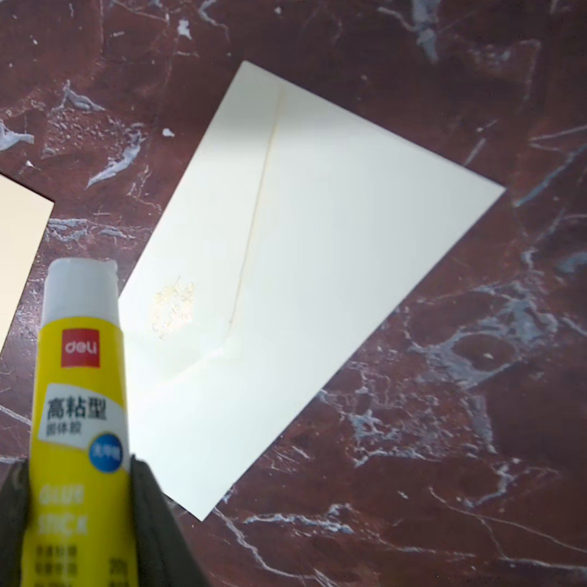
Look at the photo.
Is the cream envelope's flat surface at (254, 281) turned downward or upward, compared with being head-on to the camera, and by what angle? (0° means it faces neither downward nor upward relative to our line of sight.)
Downward by 21 degrees
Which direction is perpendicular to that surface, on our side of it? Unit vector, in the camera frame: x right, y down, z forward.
(0.17, 0.38, -0.91)
